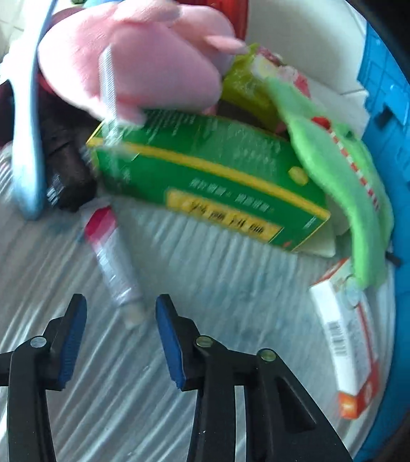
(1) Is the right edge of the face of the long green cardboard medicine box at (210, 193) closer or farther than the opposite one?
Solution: Closer
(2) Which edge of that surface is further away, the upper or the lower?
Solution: The lower edge
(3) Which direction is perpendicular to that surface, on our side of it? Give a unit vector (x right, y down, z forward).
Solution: [-0.21, 0.82, -0.54]
